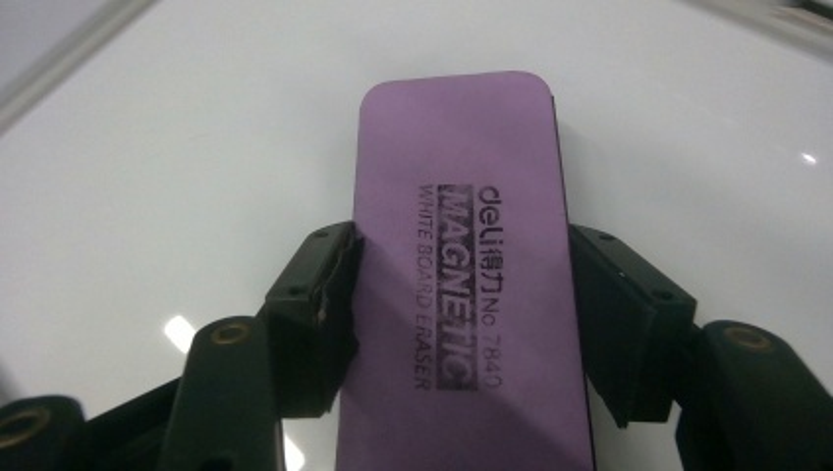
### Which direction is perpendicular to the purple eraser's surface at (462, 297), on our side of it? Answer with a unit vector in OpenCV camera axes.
x=-0.11, y=-0.30, z=-0.95

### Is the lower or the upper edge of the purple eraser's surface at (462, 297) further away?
Upper

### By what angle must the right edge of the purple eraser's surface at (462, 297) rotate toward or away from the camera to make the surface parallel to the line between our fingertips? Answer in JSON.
{"turn": "away", "degrees": 7}

